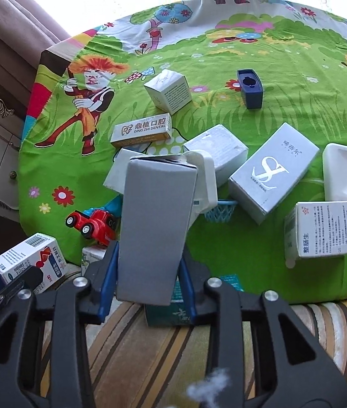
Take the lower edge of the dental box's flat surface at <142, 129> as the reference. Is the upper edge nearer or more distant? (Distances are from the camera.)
More distant.
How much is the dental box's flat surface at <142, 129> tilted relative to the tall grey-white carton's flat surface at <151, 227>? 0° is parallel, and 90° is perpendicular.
33 degrees.
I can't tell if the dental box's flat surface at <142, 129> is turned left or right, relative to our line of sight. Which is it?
Left.
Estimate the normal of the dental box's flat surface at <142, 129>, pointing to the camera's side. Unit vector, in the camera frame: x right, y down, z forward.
[-0.30, -0.30, -0.91]
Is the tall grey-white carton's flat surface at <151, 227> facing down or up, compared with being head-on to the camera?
Down.
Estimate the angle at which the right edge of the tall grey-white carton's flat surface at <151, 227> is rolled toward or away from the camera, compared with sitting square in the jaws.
Toward by 5 degrees.
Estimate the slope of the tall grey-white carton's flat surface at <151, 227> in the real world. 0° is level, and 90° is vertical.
34 degrees.
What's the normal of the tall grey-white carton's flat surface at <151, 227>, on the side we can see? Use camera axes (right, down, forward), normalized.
[0.05, 0.14, -0.99]
